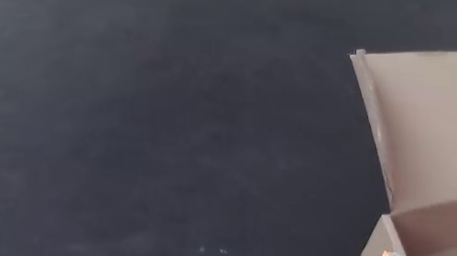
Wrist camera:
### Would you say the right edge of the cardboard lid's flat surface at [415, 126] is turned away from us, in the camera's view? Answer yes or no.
yes

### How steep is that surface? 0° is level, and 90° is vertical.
21°

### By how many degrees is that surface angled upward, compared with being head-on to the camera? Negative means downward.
24

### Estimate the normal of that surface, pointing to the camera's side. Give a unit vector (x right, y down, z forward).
x=0.07, y=-0.37, z=-0.92

